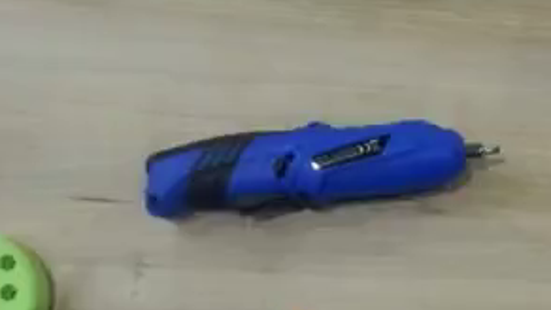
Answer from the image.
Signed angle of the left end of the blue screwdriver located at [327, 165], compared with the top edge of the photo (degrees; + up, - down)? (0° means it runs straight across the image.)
-5
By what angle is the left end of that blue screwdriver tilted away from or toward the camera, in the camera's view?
away by 7 degrees
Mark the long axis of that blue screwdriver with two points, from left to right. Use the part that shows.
[141, 181] and [497, 151]
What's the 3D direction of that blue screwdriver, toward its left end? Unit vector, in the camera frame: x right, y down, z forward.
x=-0.98, y=0.11, z=0.19
